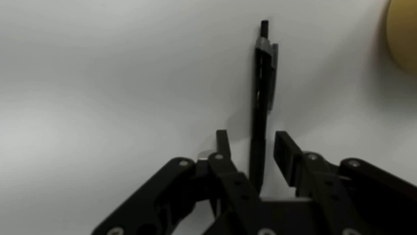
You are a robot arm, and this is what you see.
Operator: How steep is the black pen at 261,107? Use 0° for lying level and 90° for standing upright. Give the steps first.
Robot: Ends: upper 269,20; lower 253,191
Axis, lower to upper (right, down, forward): x=0.00, y=-0.93, z=-0.37
Up: x=0.06, y=0.38, z=-0.92
Result: 1°
